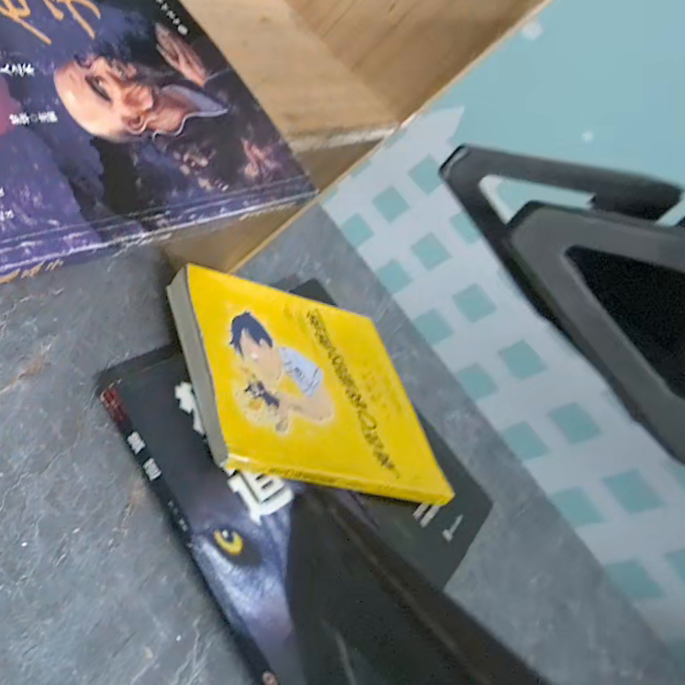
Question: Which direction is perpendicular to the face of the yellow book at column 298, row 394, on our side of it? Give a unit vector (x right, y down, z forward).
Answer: x=0.71, y=-0.48, z=-0.52

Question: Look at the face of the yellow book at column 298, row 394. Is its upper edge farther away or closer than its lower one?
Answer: farther away

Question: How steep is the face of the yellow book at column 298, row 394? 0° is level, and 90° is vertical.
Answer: 1 deg

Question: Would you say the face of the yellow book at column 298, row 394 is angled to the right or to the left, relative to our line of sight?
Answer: right

